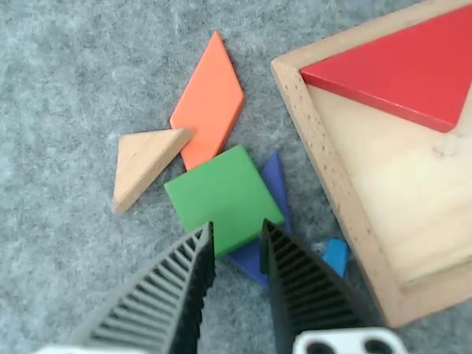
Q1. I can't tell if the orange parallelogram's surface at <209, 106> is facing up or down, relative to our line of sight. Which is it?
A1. Up

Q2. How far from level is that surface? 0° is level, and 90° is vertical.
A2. 2°

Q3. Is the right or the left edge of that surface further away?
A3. Left

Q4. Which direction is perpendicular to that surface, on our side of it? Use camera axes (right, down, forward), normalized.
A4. x=-0.14, y=-0.25, z=-0.96

